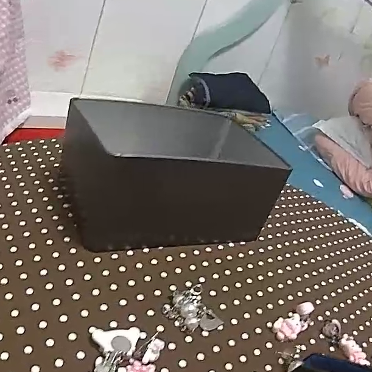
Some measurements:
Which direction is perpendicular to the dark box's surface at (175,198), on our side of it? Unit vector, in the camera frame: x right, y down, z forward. (0.44, 0.55, -0.71)
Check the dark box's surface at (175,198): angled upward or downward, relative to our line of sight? downward
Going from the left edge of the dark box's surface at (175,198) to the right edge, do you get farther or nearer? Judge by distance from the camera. farther
